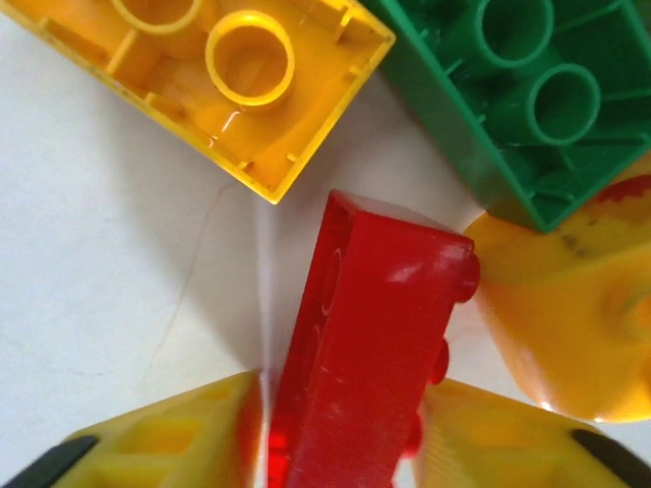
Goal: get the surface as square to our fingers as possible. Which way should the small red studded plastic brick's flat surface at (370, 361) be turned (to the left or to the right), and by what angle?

turn it left by 3 degrees

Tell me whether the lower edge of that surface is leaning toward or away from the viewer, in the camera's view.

away

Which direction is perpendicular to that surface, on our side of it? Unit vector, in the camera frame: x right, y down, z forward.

[0.03, 0.22, -0.98]

